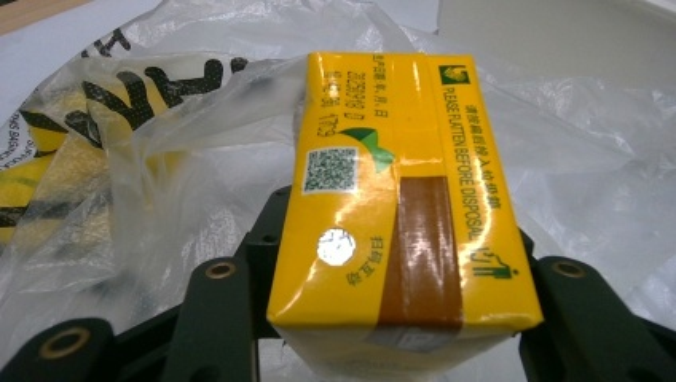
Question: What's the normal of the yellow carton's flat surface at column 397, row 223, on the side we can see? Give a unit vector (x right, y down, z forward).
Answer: x=-0.01, y=-0.46, z=-0.89

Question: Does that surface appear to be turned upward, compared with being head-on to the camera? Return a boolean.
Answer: True

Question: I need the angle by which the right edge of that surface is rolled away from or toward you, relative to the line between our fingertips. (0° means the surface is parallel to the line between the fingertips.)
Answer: 0 degrees

